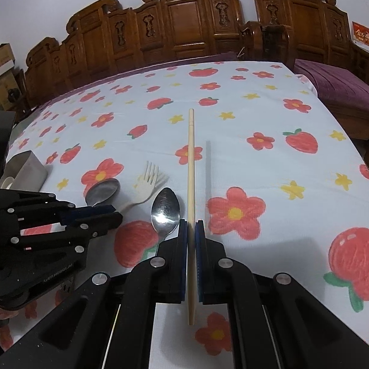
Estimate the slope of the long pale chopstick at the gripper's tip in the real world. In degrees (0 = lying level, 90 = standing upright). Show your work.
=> Ends: upper [191, 108]; lower [191, 325]
Axis, lower to upper (right, down, forward): x=0.02, y=-0.84, z=0.54
Up: x=-0.19, y=-0.62, z=-0.76
Result: 6°
